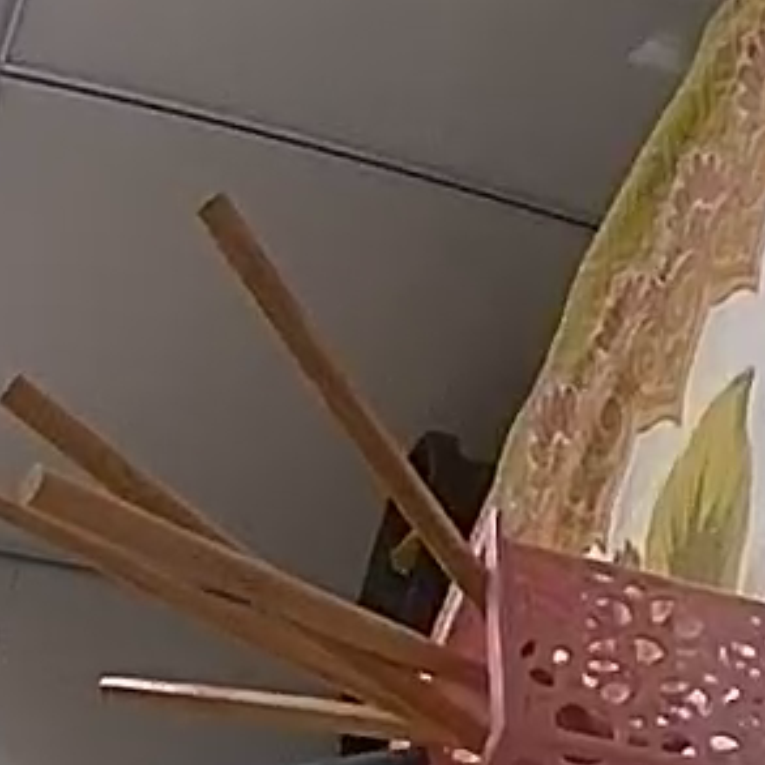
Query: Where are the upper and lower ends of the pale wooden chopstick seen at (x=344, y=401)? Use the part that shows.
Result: (x=208, y=198) and (x=488, y=602)
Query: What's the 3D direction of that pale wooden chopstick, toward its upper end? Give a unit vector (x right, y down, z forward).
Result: [-0.59, -0.81, 0.01]
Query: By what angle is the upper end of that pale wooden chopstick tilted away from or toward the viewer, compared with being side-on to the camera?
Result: 1 deg away
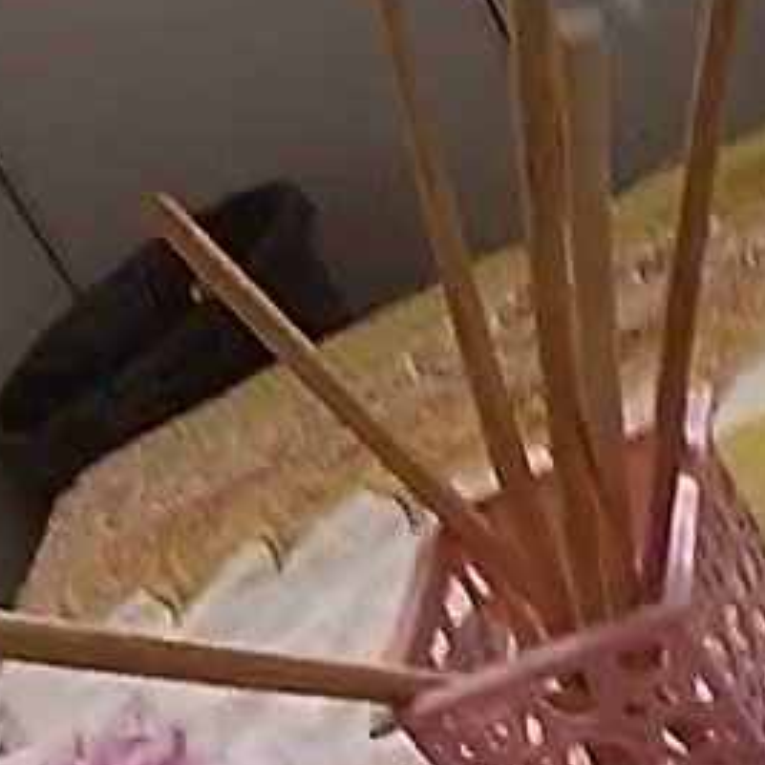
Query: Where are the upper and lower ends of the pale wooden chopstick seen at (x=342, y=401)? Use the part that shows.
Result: (x=152, y=199) and (x=541, y=598)
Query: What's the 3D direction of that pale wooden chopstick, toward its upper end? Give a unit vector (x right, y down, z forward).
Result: [-0.69, -0.66, 0.29]
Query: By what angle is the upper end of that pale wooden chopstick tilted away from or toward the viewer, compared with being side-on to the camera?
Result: 18 deg away
